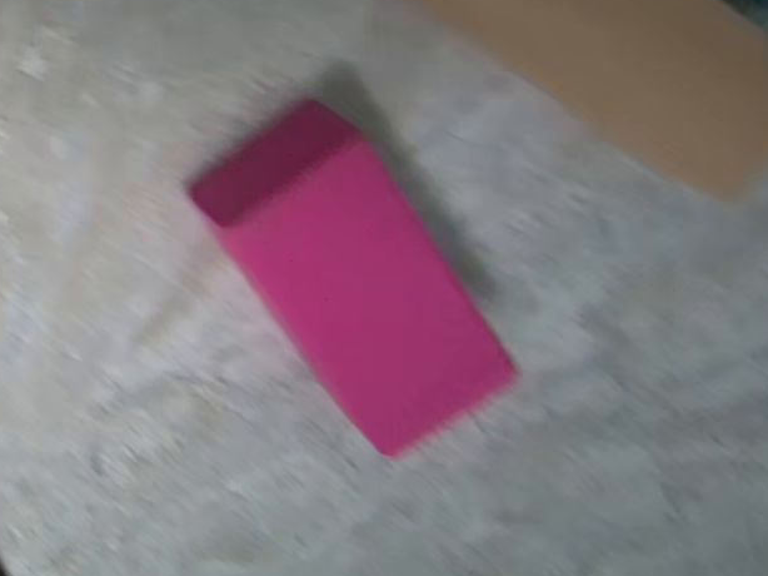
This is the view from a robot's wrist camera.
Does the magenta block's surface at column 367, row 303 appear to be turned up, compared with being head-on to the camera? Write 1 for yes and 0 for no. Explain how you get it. Normal (right, down, forward): (0.55, 0.50, -0.67)
Result: 0
